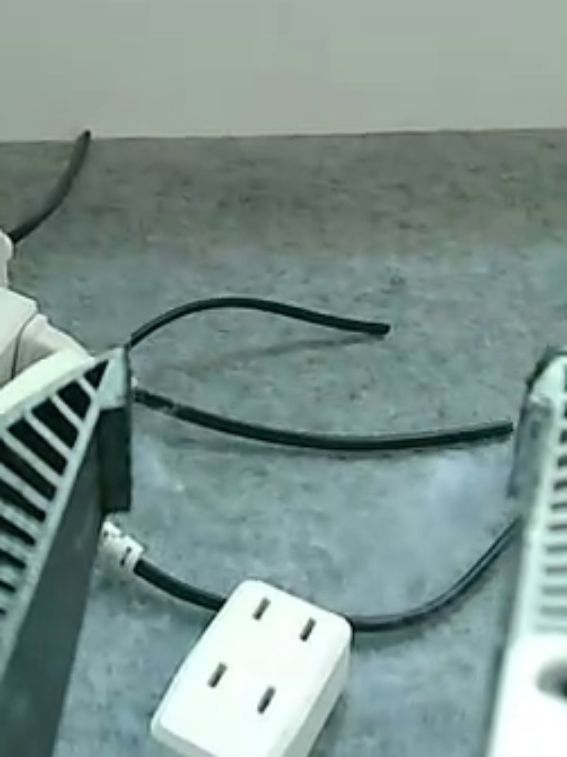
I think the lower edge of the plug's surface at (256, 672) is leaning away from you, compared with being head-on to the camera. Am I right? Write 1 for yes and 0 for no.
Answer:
0
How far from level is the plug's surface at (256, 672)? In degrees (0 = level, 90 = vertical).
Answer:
4 deg
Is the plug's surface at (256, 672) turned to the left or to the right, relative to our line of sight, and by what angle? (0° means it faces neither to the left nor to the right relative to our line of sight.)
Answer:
6 deg right
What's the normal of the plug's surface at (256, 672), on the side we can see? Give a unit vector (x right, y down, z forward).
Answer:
[0.10, -0.80, -0.60]
